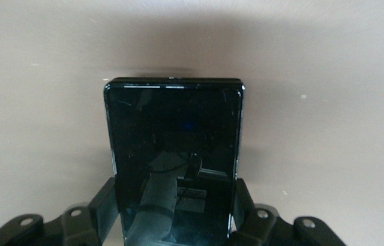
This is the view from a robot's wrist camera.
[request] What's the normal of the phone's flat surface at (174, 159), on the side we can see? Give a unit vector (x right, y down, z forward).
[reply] [-0.06, 0.39, -0.92]
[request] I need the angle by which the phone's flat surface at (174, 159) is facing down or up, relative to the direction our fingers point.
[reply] Down by 12 degrees
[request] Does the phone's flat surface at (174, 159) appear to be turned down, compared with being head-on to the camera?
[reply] Yes
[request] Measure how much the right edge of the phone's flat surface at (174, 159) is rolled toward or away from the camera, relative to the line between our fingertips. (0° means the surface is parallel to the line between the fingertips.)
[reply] Toward by 4 degrees
